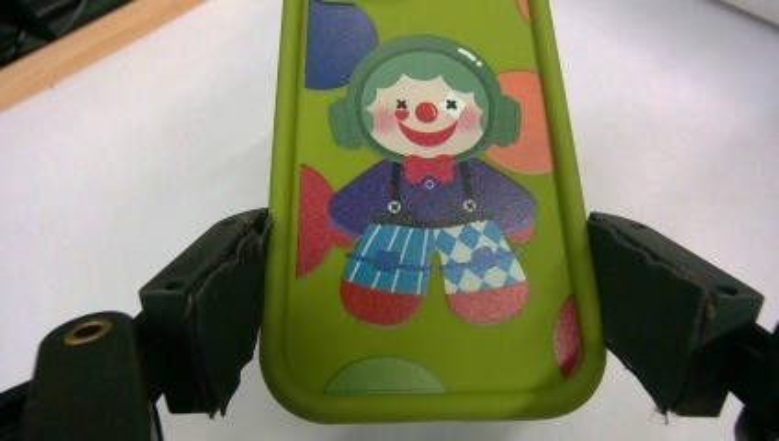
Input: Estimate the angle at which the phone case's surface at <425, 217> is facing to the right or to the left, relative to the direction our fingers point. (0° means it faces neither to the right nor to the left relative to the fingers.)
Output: Right by 2°
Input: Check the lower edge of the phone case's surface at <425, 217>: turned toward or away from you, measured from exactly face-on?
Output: Toward
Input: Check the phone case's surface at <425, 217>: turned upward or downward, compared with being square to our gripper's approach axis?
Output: Up
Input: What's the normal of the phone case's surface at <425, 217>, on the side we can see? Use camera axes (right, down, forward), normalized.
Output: [0.03, -0.29, -0.96]
